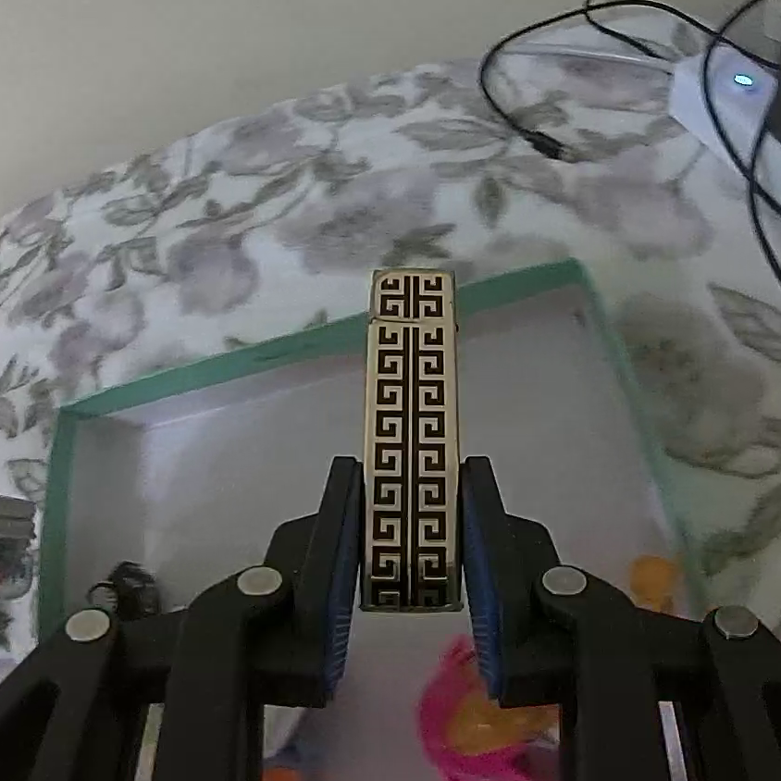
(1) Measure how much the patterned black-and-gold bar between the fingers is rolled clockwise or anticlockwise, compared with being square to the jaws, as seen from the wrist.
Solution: clockwise by 1 degree
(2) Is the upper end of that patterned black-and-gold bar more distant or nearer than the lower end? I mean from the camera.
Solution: more distant
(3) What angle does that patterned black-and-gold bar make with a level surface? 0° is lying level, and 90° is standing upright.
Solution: 5 degrees
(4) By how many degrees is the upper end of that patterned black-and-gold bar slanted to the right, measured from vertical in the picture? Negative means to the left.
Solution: 1
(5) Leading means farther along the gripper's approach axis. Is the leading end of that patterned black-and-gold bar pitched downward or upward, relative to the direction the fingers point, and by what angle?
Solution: up by 47 degrees
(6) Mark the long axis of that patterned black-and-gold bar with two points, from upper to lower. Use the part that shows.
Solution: (416, 269) and (413, 611)
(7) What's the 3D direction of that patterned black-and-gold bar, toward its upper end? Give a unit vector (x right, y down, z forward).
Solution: [0.03, -0.93, 0.36]
